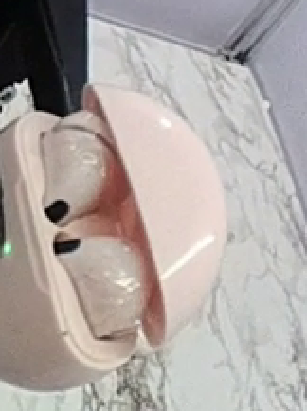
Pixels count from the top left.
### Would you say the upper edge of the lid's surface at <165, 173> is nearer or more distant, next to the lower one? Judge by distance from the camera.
more distant

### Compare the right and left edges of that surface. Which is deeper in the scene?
right

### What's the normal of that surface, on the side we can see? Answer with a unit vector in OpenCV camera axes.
[0.58, -0.38, -0.72]

